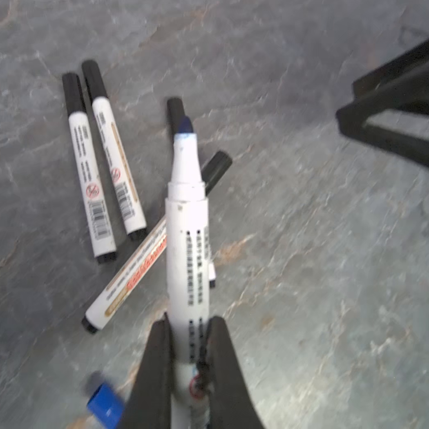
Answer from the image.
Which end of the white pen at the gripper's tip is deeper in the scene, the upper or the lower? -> The lower end
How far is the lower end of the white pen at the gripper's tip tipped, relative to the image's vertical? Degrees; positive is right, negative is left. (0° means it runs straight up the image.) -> 0
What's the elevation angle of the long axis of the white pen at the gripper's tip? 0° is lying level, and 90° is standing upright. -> 16 deg
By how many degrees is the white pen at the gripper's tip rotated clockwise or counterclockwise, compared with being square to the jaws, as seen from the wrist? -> 0 deg
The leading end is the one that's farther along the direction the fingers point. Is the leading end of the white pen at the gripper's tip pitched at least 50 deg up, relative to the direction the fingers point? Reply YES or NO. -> YES
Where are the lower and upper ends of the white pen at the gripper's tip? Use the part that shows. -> x=187, y=428 and x=187, y=117
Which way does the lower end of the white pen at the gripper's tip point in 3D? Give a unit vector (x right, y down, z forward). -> x=-0.01, y=1.00, z=0.09
